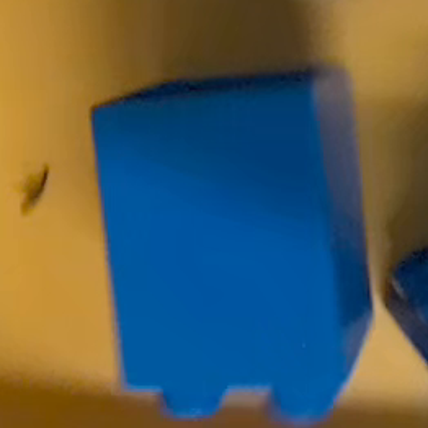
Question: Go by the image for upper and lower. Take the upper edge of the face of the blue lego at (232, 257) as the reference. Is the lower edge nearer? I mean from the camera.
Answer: No

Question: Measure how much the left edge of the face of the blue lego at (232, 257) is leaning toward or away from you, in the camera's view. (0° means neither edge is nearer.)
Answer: 1 degree toward me

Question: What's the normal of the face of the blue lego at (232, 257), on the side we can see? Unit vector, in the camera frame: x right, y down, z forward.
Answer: [0.01, 0.20, -0.98]

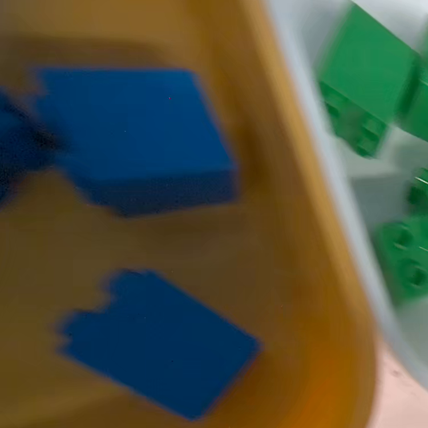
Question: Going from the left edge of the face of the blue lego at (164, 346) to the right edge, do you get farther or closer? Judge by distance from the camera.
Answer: Closer

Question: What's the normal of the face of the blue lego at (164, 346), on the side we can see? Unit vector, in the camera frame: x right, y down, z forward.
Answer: [-0.09, -0.29, -0.95]

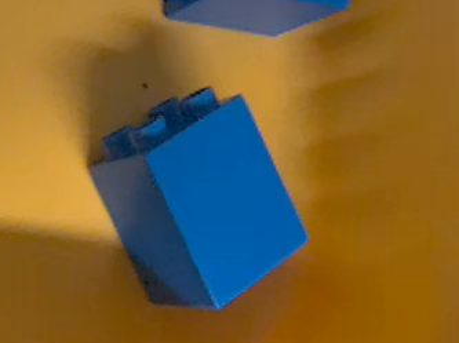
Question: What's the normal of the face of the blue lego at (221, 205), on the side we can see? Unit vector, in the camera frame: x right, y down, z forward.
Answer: [0.54, -0.09, -0.84]

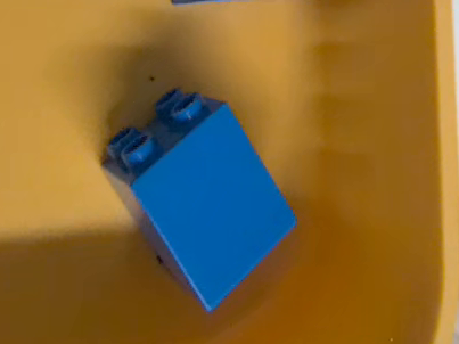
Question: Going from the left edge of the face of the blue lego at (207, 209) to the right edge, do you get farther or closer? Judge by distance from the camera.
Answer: Farther

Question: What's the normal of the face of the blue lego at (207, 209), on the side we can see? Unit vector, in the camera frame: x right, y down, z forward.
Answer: [0.37, 0.16, -0.92]

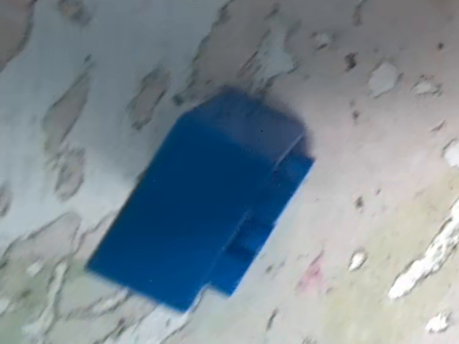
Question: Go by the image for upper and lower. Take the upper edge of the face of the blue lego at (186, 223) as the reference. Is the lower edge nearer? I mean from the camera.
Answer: No

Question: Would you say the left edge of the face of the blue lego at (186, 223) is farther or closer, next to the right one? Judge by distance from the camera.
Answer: Farther

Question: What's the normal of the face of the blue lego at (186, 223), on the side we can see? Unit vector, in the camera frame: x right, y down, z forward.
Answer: [-0.27, 0.26, -0.93]

